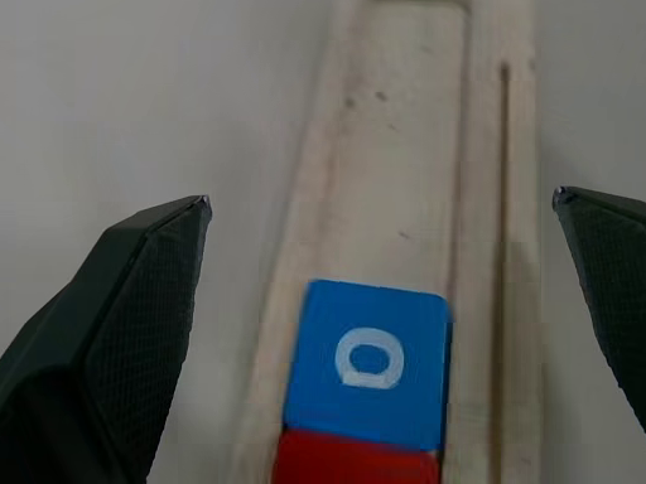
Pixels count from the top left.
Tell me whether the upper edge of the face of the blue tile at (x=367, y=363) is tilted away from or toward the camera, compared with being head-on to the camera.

Away from the camera

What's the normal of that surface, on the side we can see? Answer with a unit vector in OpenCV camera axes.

(-0.12, -0.41, -0.90)

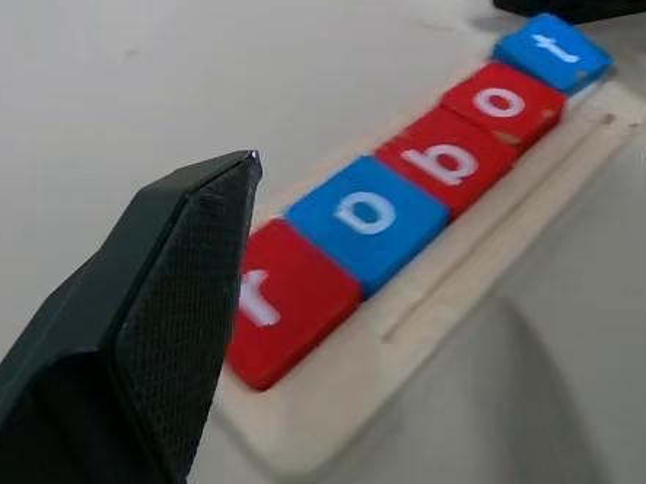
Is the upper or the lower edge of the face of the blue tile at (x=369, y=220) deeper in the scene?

The upper edge

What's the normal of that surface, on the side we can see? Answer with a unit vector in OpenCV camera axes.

(-0.03, -0.58, -0.81)

